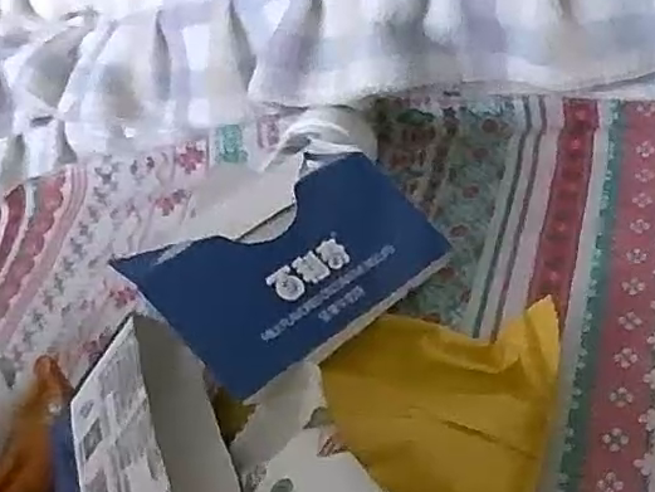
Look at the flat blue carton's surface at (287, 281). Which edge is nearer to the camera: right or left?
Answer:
left
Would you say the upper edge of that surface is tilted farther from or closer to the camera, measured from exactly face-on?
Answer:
farther
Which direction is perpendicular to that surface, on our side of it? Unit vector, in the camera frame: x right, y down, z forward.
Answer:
x=0.21, y=-0.54, z=-0.81
